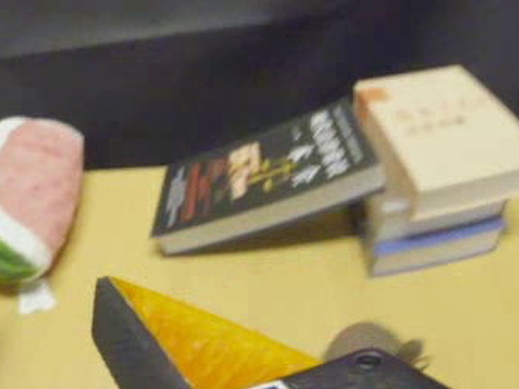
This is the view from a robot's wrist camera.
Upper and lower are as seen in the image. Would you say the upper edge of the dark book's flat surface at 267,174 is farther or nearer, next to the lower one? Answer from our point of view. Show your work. Normal (right, down, forward): [-0.36, -0.71, -0.61]
Result: Farther.
